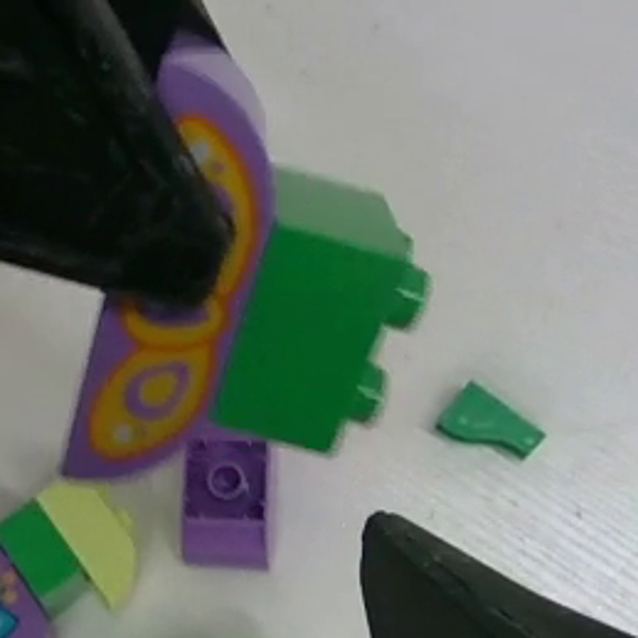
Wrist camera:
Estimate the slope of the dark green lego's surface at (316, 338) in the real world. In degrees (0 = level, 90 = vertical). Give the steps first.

Normal (right, down, forward): x=0.07, y=0.38, z=-0.92
Up: x=-0.04, y=-0.28, z=-0.96
Result: 39°

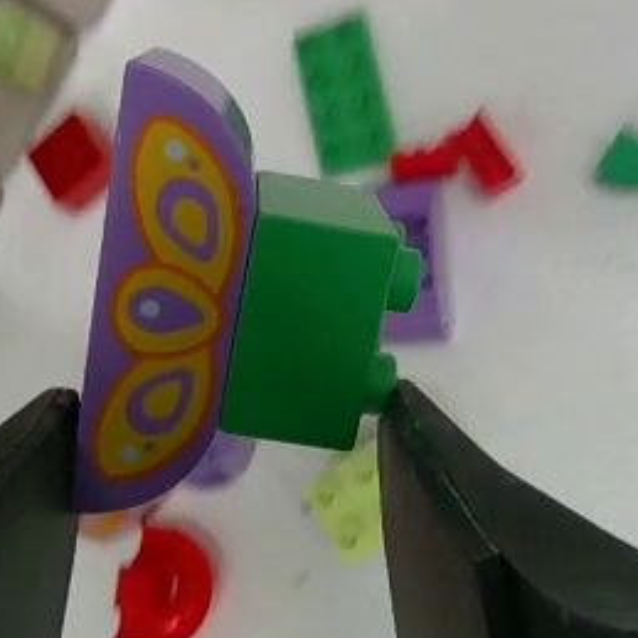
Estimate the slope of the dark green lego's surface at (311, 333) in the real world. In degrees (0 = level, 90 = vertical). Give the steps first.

Normal (right, down, forward): x=0.10, y=0.35, z=-0.93
Up: x=-0.32, y=-0.11, z=-0.94
Result: 36°

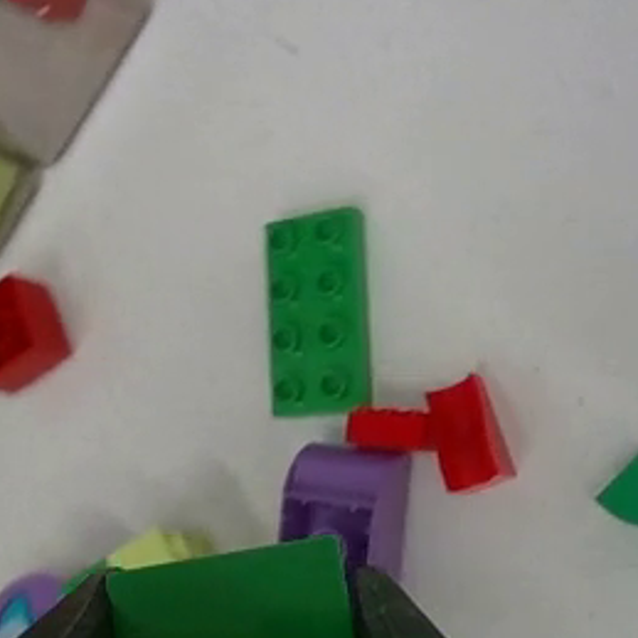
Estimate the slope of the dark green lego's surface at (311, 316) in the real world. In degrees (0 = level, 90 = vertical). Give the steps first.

Normal (right, down, forward): x=-0.44, y=-0.17, z=-0.88
Up: x=-0.45, y=-0.17, z=-0.88
Result: 1°

